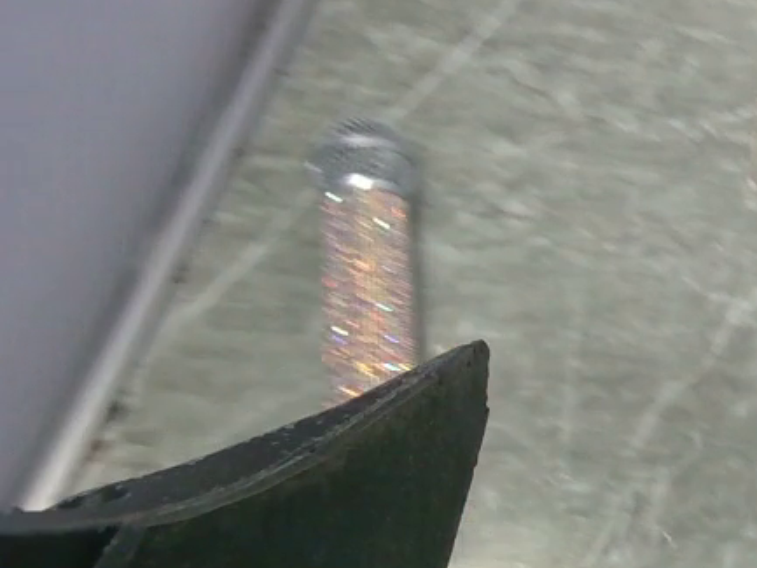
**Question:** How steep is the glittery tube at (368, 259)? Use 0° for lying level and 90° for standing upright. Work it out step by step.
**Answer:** Ends: lower (374, 396); upper (361, 119)
Axis, upper to lower (right, down, forward): (0.04, 0.91, -0.41)
Up: (-0.15, -0.44, -0.88)
Result: 3 degrees

